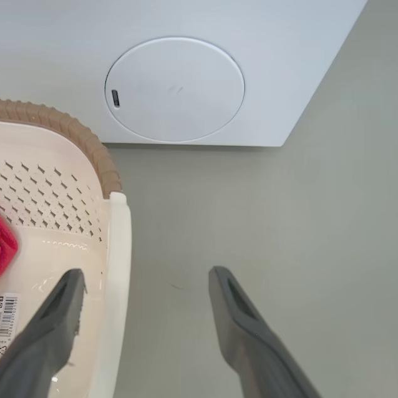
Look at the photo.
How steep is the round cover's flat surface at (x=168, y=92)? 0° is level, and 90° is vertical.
87°
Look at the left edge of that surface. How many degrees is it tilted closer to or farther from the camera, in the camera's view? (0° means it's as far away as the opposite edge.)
3° farther from the camera
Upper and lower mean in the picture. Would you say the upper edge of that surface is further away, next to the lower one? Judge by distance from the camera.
no
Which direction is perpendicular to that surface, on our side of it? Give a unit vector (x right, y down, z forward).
[0.00, 0.84, -0.55]
